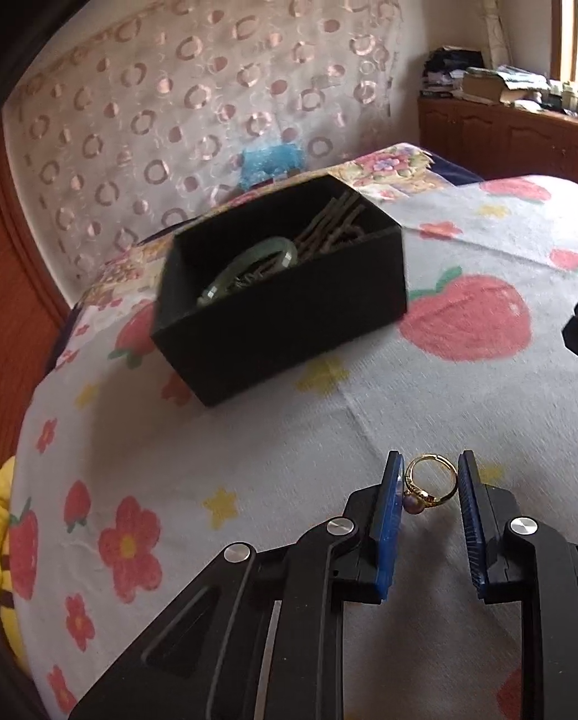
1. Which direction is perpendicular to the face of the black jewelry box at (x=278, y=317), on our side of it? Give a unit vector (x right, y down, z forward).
[0.25, 0.64, -0.73]
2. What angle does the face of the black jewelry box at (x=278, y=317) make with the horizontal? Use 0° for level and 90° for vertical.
90 degrees
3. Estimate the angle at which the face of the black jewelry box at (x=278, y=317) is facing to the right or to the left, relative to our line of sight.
Right by 15 degrees
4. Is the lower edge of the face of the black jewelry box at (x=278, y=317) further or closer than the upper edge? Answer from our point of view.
Further
